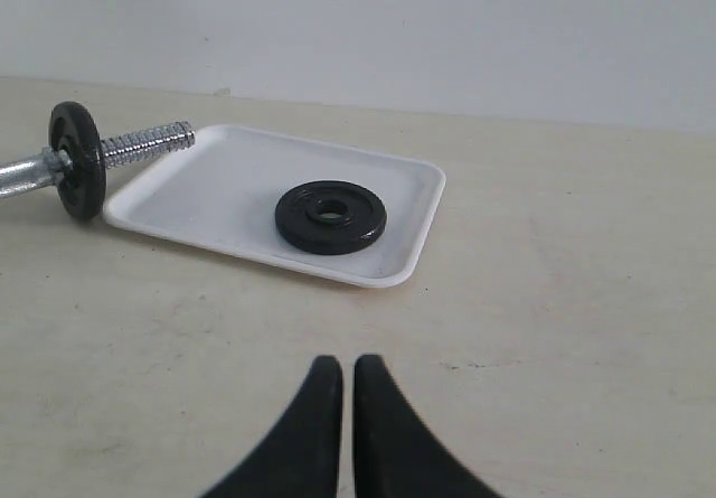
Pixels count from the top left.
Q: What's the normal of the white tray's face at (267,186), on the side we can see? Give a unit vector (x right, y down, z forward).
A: x=0.04, y=-0.80, z=-0.60
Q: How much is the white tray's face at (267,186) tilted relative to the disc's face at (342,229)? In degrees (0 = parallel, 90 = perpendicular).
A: 2°.
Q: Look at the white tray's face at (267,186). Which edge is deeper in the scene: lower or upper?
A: Upper.
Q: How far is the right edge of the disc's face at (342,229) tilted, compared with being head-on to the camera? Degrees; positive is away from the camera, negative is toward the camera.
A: 2
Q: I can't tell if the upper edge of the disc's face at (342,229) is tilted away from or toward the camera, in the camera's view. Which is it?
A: Away.
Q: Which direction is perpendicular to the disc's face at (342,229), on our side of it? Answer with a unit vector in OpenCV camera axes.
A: x=0.04, y=-0.78, z=-0.62
